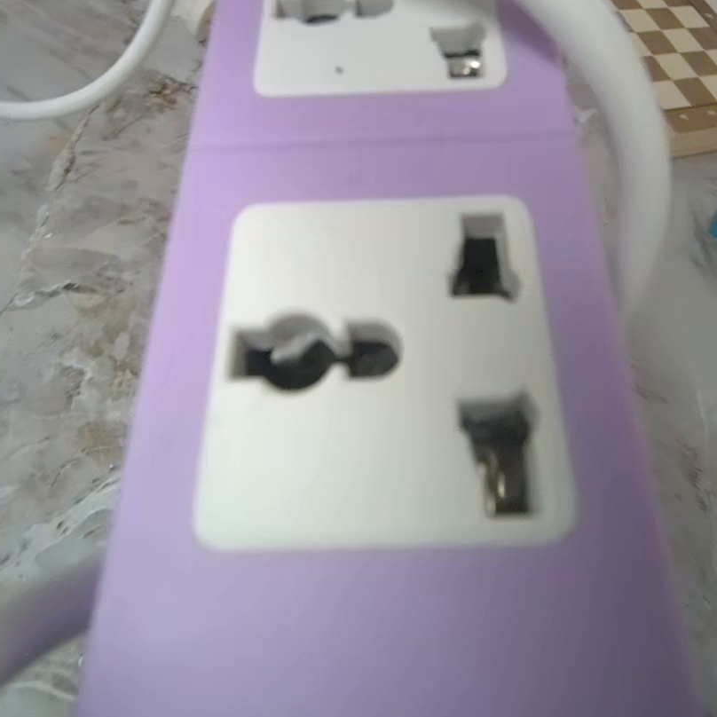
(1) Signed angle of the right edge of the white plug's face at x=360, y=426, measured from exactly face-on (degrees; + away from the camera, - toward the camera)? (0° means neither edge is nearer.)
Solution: -6
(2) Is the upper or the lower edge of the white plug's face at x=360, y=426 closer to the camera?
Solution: lower
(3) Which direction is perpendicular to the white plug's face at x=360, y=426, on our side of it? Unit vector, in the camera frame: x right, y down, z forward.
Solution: x=-0.10, y=-0.33, z=-0.94
